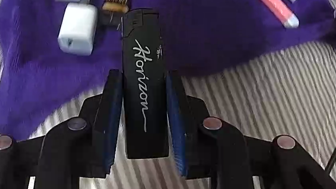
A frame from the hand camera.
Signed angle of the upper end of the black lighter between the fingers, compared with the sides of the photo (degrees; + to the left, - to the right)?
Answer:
3
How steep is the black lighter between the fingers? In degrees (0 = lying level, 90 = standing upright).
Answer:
7 degrees
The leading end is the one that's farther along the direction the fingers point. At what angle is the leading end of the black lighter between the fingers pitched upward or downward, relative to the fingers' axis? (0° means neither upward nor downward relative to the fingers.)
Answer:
Up by 51 degrees
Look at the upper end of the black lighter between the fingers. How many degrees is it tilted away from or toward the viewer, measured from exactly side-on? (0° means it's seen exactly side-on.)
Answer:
Away by 8 degrees
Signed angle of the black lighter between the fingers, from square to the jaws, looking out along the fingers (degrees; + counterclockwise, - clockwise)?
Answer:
3
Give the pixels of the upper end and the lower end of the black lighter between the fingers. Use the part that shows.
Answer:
[141, 8] and [148, 158]
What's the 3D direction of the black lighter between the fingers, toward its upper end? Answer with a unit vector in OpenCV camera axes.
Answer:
x=-0.07, y=-0.99, z=0.08
